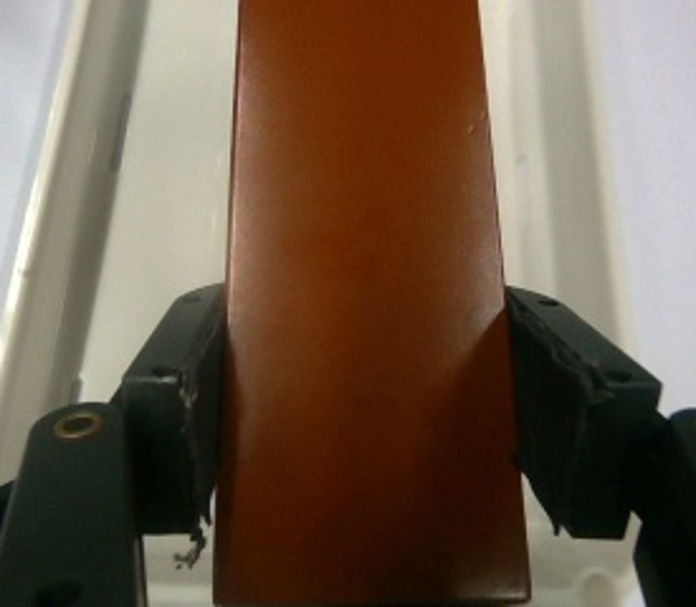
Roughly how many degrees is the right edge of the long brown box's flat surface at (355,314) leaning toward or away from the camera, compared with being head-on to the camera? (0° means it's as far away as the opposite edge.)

7° away from the camera.

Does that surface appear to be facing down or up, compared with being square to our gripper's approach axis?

Up.

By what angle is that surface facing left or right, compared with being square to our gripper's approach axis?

2° right.

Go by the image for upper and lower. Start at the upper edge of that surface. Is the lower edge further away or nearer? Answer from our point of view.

Nearer.

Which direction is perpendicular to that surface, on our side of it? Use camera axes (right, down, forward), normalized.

[0.11, -0.26, -0.96]

